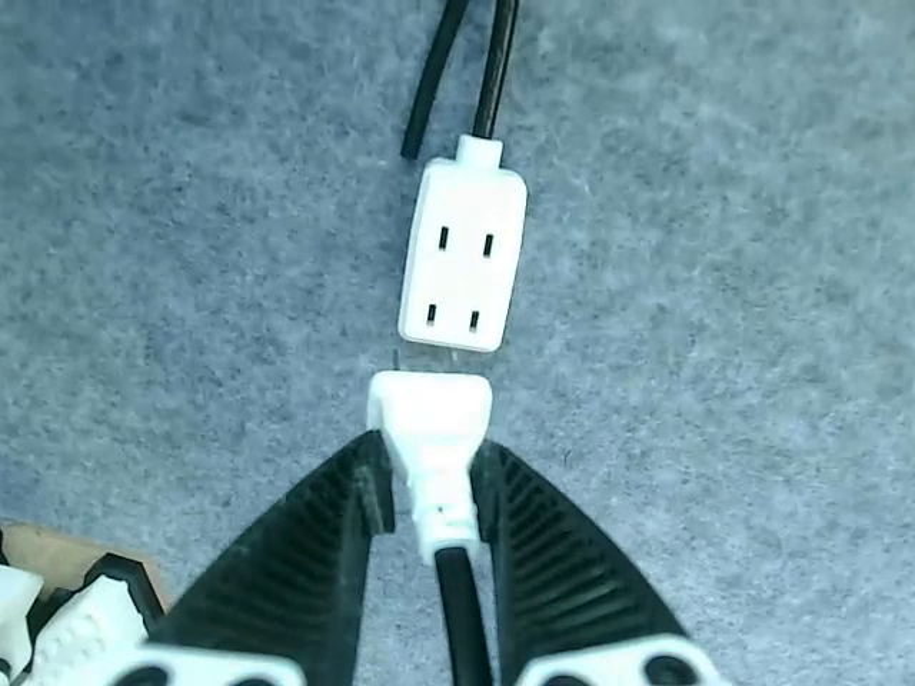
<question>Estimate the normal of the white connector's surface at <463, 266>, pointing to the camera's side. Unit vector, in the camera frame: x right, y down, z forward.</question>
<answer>(0.02, 0.35, -0.94)</answer>
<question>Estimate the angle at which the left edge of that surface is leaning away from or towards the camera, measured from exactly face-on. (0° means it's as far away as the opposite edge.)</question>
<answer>2 deg towards.</answer>
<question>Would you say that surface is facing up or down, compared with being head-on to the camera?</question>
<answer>Down.</answer>
